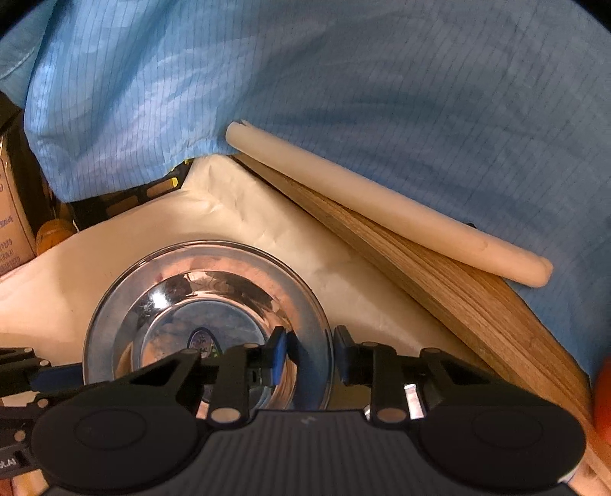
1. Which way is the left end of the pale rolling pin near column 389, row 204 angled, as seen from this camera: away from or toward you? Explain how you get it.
Ends: left column 224, row 138; right column 542, row 292
Axis, right to left (right, down, forward): x=-0.82, y=-0.45, z=0.35
Result: Away.
